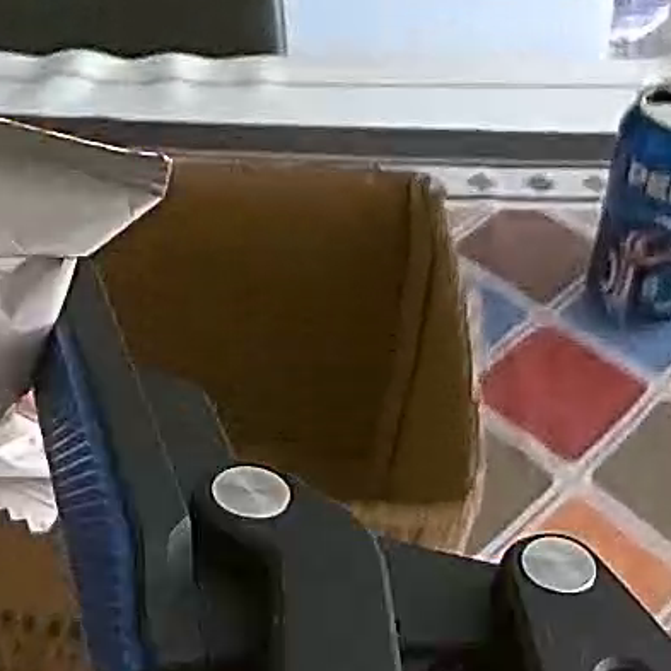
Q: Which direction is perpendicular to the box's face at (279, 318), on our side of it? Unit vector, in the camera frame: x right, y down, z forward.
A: [0.01, 0.66, -0.75]
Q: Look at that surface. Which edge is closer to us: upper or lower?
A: upper
